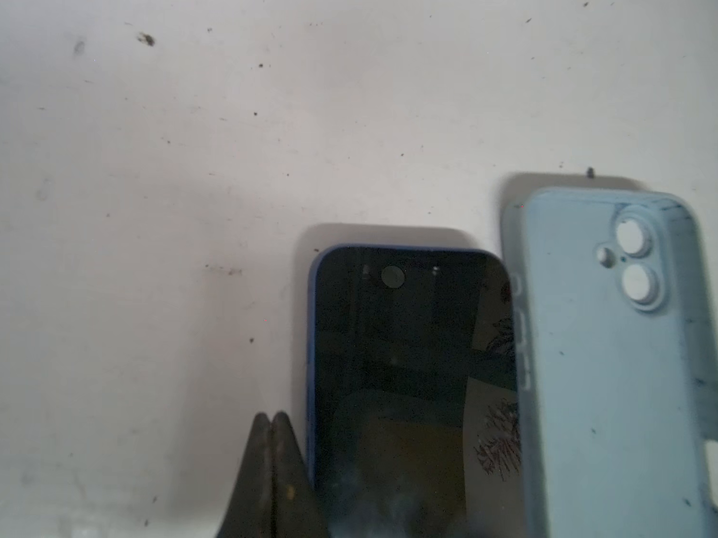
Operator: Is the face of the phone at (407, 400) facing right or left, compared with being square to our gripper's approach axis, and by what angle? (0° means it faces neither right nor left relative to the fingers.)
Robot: Right by 7 degrees
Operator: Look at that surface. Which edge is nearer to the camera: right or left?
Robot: Left
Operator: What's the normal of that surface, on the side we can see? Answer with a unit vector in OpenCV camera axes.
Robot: x=0.38, y=-0.05, z=-0.93
